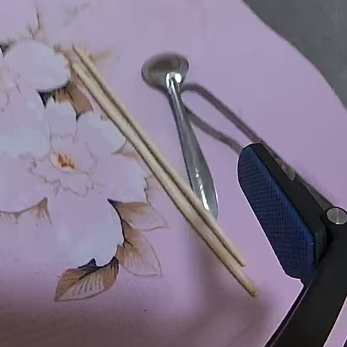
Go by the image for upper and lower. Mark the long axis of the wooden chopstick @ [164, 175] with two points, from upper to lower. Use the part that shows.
[70, 50] and [258, 293]
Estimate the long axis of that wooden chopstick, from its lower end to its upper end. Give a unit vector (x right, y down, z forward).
[-0.60, -0.76, 0.24]
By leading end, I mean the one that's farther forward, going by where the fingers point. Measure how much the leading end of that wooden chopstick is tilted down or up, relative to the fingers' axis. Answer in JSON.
{"direction": "up", "degrees": 28}
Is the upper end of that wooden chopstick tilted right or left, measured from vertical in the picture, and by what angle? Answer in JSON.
{"direction": "left", "degrees": 38}
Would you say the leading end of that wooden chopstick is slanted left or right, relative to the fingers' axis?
Left
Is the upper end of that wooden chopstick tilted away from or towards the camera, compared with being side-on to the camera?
Away
